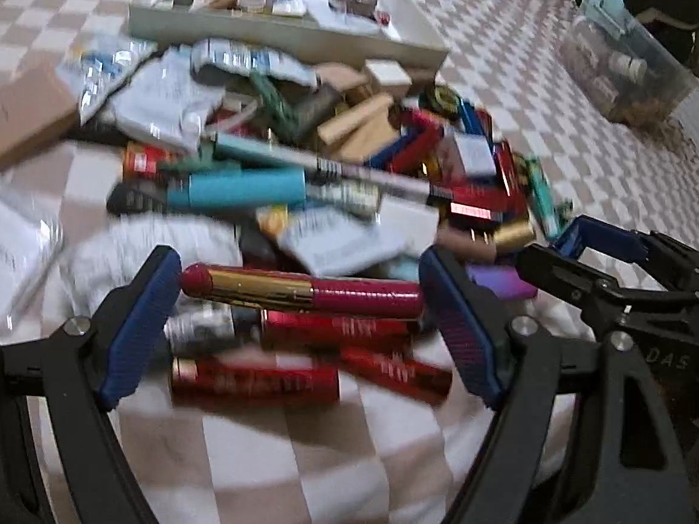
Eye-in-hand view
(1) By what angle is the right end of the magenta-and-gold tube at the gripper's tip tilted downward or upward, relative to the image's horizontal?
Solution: Down by 5 degrees
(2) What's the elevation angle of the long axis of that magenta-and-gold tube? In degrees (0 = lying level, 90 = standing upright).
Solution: 14 degrees
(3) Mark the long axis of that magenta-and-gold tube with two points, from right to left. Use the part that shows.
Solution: x=422, y=301 and x=180, y=278
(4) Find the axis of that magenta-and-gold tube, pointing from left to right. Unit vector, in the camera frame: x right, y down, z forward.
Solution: [0.99, 0.08, 0.10]
